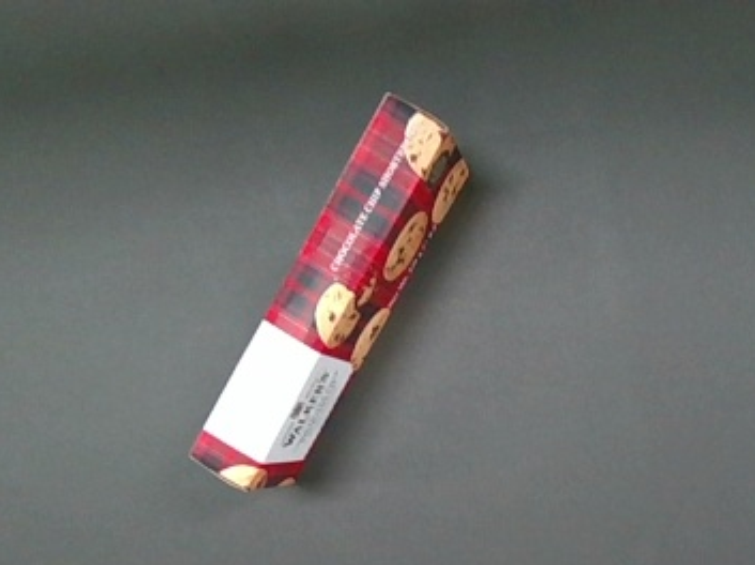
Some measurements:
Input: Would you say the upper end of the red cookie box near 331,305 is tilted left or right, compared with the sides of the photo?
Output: right
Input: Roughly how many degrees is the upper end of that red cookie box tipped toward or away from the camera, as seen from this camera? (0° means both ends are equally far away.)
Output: away from the camera by 1 deg
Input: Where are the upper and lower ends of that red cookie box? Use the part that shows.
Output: 435,118 and 231,485
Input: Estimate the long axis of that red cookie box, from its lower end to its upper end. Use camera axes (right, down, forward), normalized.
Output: (0.51, -0.86, 0.06)
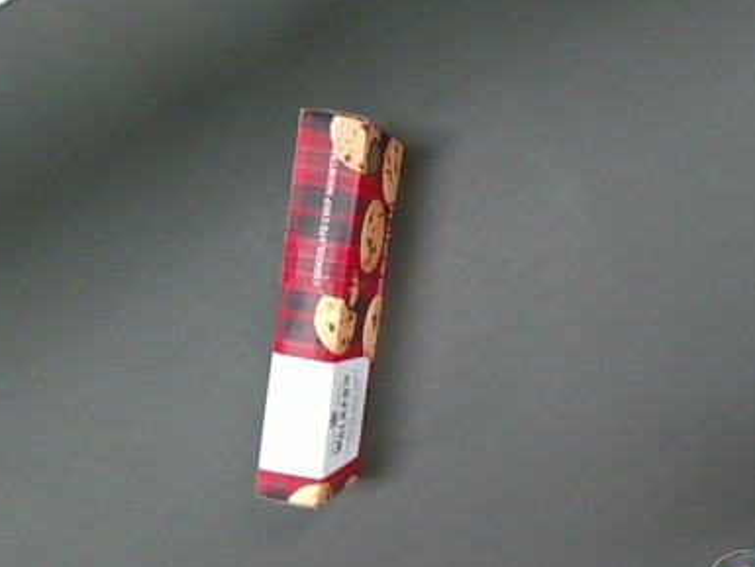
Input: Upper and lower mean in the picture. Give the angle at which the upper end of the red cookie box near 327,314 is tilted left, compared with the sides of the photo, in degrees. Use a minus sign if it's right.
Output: -8
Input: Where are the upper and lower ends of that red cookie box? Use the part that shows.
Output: 355,116 and 301,505
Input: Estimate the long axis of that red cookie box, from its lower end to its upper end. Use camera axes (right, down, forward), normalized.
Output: (0.16, -0.99, 0.02)
